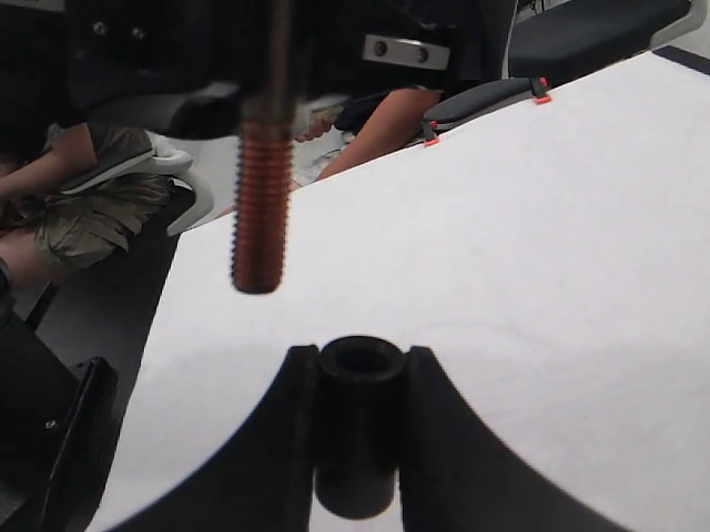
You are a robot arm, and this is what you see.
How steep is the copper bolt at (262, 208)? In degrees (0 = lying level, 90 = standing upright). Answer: 56°
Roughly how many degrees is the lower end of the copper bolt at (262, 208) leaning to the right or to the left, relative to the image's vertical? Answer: 7° left
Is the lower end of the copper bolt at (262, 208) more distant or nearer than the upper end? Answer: More distant
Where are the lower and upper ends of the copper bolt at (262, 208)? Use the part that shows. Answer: (252, 294) and (273, 121)
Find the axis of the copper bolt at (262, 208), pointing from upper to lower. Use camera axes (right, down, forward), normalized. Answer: [-0.17, 0.93, 0.33]
